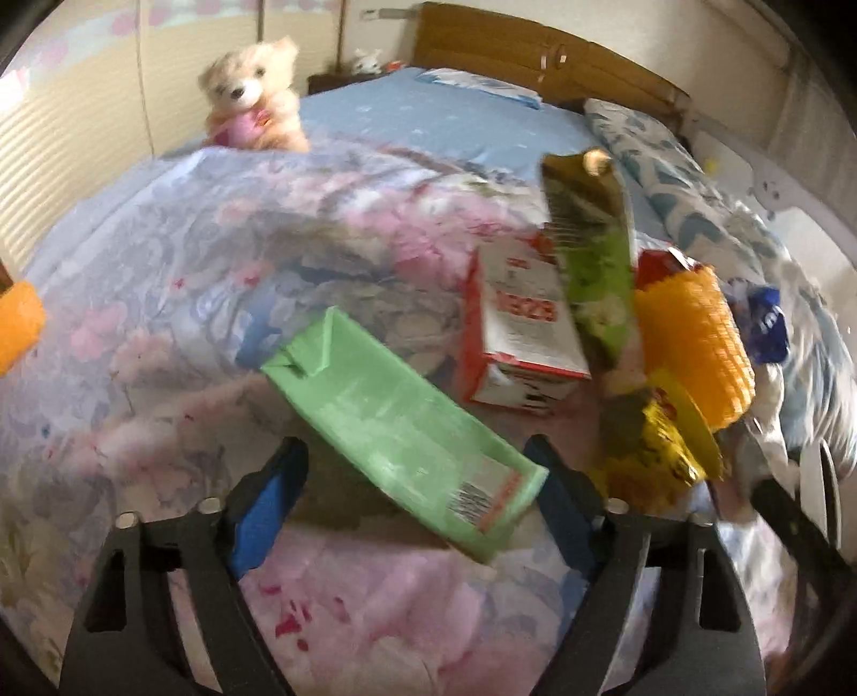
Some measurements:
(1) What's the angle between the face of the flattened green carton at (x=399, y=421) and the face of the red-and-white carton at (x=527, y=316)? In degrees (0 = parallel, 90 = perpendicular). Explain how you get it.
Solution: Normal (right, down, forward): (0.17, -0.48, -0.86)
Other normal: (0.16, -0.67, -0.73)
Result: 13°.
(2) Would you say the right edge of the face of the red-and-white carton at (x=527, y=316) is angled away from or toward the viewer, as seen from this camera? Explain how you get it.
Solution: Normal (right, down, forward): (0.16, -0.67, -0.73)
Result: Away.
